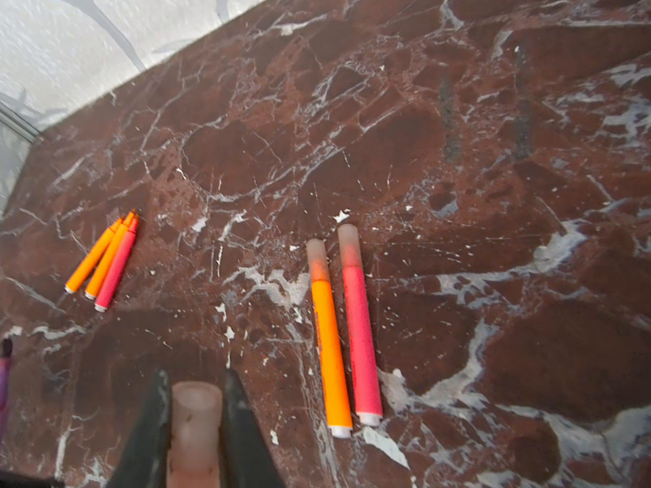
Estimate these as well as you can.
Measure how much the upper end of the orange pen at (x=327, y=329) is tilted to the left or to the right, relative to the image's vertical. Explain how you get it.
Ends: upper (x=314, y=239); lower (x=341, y=438)
Result: Left by 8°.
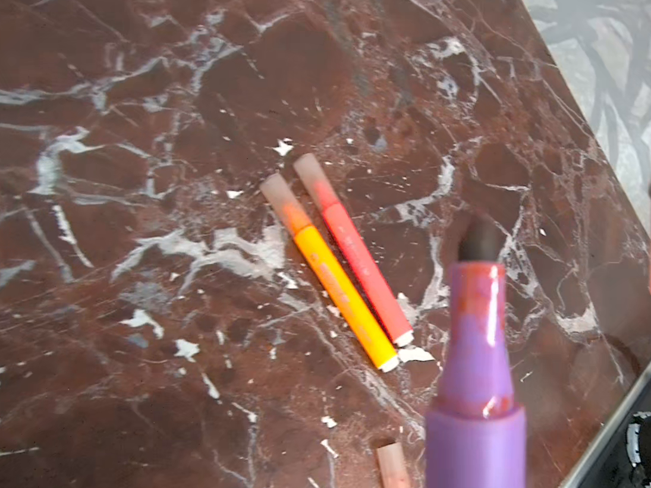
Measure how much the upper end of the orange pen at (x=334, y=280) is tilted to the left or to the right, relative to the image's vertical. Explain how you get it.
Ends: upper (x=267, y=177); lower (x=392, y=368)
Result: Left by 33°.
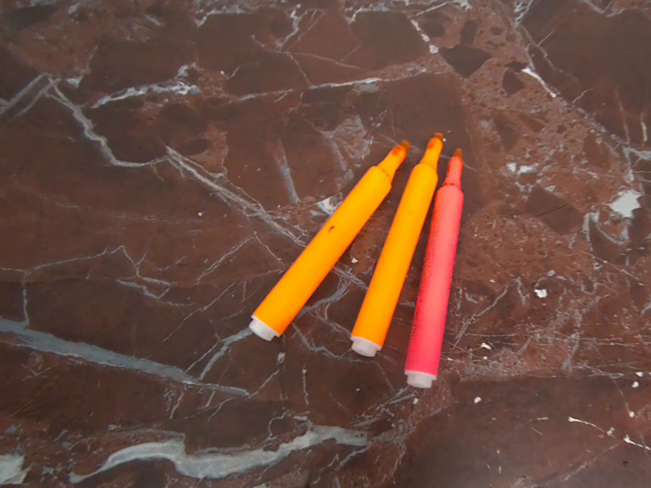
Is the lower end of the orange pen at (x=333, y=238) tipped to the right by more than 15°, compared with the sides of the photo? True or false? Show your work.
Ends: lower (x=258, y=335); upper (x=407, y=142)
Result: False.
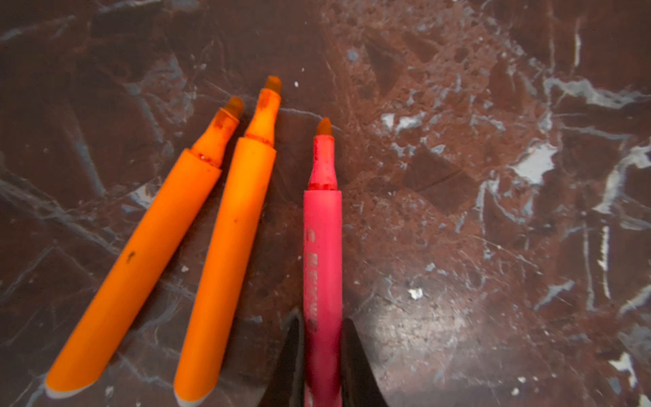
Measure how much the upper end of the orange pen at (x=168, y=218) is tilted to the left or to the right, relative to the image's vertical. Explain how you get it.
Ends: upper (x=240, y=99); lower (x=59, y=398)
Result: Right by 31°.
